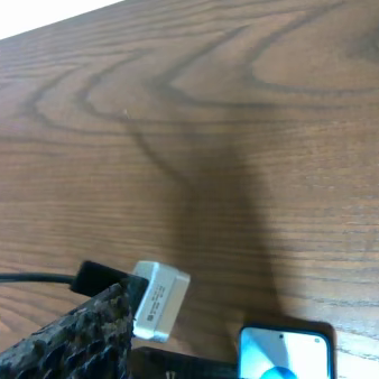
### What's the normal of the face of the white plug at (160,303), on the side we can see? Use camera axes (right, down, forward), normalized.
[0.44, -0.17, -0.88]

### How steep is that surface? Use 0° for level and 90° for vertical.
64 deg

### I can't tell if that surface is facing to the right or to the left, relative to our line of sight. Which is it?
right

